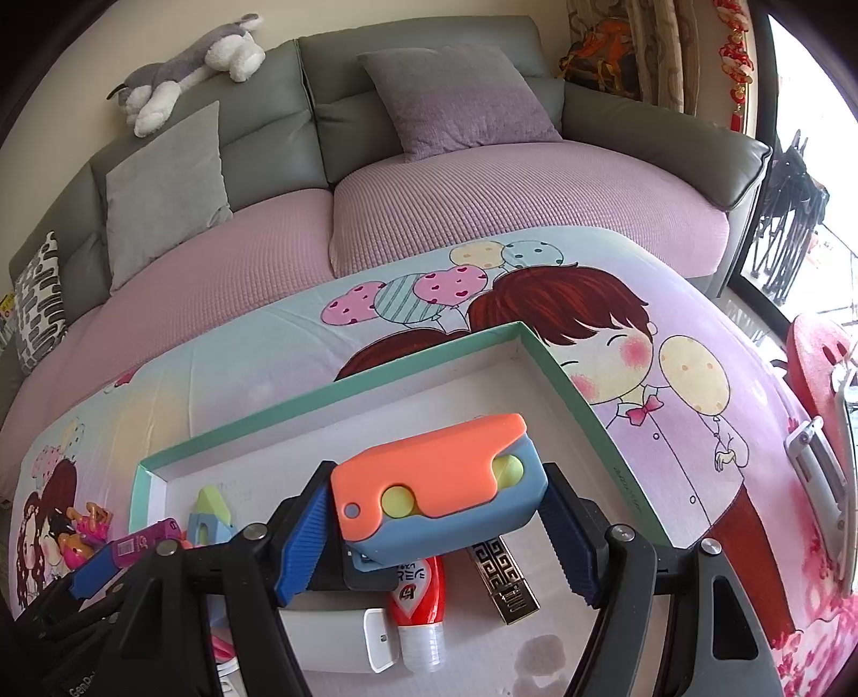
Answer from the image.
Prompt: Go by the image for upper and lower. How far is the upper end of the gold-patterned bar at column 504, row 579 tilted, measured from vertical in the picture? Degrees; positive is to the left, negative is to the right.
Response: 26

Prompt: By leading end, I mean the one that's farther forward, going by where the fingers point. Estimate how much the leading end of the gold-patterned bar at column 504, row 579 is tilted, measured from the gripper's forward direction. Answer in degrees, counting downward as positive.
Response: -33

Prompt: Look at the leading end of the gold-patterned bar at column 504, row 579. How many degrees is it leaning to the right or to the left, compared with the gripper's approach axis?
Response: to the left by 25 deg

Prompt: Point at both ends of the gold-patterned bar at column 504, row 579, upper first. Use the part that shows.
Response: column 485, row 541 and column 523, row 618

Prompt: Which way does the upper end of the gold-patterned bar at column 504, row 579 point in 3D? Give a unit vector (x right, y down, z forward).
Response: x=-0.35, y=-0.64, z=0.69

